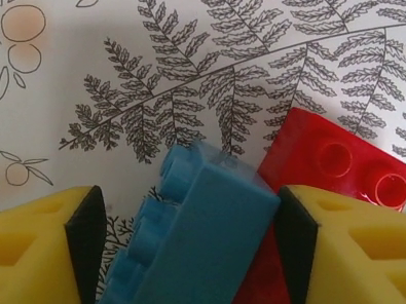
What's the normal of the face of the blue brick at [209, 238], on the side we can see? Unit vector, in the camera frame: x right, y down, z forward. x=0.06, y=0.20, z=-0.98
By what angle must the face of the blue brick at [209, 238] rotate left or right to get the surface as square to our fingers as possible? turn it left by 2°
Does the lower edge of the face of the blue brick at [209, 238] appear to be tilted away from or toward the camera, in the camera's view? away
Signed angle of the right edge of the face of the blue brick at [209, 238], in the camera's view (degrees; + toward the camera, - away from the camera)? -5
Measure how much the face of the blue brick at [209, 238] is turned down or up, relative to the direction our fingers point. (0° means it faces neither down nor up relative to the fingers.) up by 27°
